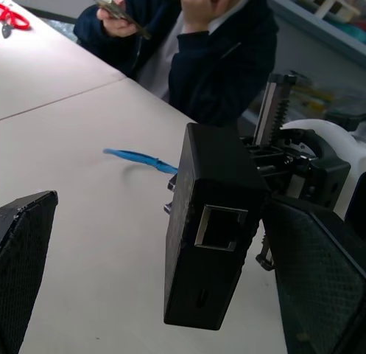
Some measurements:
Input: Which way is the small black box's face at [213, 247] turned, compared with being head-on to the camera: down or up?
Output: Down
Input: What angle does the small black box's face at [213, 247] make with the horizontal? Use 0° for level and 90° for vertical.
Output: 79°
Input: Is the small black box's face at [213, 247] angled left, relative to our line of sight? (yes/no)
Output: No
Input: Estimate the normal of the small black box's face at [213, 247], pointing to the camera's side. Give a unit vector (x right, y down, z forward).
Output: x=0.12, y=0.36, z=-0.93
